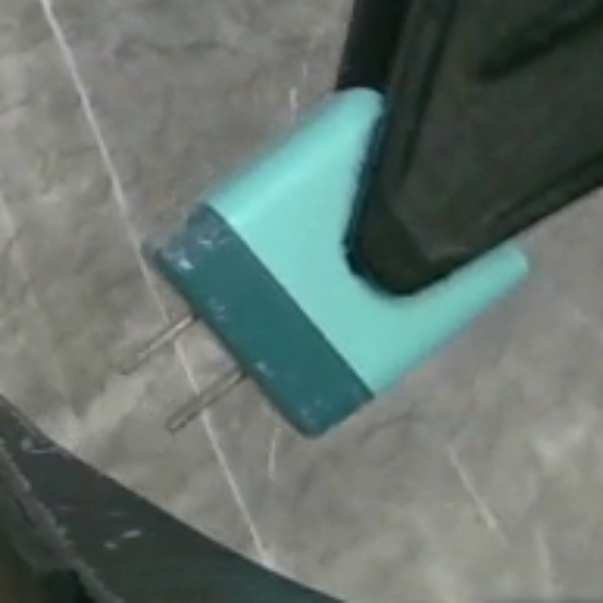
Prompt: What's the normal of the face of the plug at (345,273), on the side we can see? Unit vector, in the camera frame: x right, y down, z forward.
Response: x=0.37, y=0.06, z=-0.93

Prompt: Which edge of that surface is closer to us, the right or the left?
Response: Left

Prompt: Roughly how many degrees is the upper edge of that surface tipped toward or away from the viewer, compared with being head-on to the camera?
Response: 3 degrees toward

